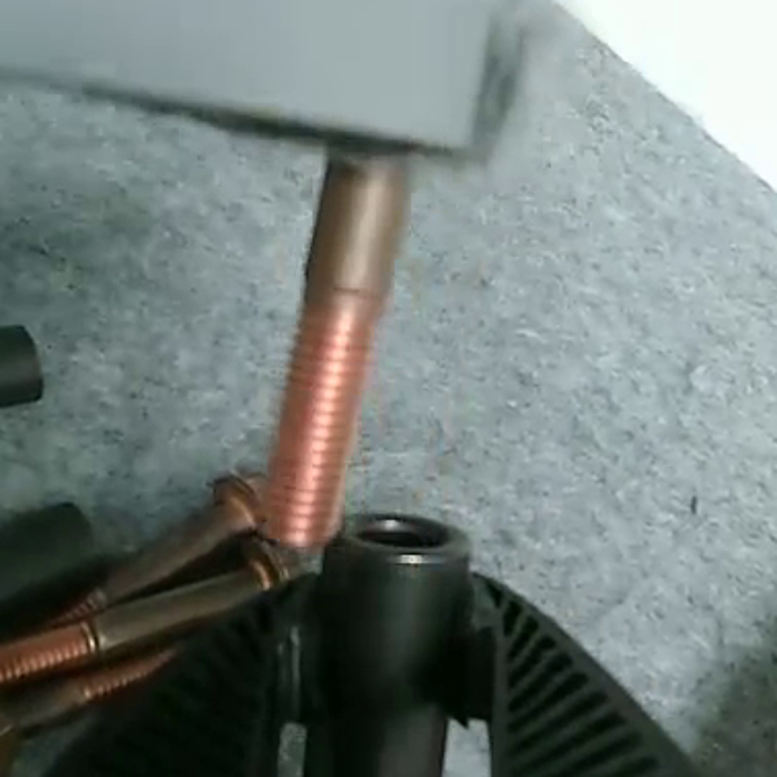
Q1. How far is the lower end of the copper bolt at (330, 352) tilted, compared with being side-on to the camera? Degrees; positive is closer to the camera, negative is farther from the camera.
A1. -8

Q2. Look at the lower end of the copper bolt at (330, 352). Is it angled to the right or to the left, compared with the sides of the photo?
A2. left

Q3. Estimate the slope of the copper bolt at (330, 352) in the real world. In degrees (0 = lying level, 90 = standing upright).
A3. 51°

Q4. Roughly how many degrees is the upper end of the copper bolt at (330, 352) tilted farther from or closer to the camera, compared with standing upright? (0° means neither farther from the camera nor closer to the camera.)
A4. farther by 37°

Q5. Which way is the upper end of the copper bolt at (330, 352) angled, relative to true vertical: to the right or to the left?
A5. left

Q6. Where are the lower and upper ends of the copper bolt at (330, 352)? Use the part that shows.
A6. (290, 548) and (371, 151)

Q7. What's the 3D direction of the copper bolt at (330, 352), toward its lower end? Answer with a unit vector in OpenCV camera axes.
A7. [-0.21, 0.97, 0.15]

